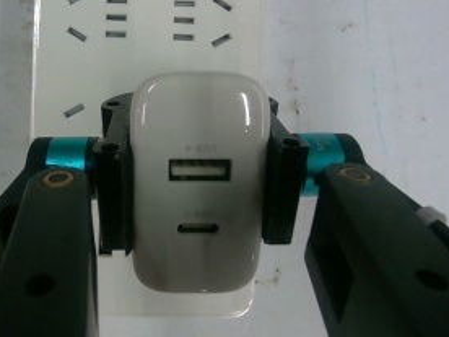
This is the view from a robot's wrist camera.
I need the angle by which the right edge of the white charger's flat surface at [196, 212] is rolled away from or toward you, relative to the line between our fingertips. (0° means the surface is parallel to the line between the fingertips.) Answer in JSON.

{"direction": "toward", "degrees": 1}

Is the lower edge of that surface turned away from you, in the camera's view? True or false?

true

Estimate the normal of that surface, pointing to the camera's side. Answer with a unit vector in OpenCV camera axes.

[0.16, 0.29, -0.94]

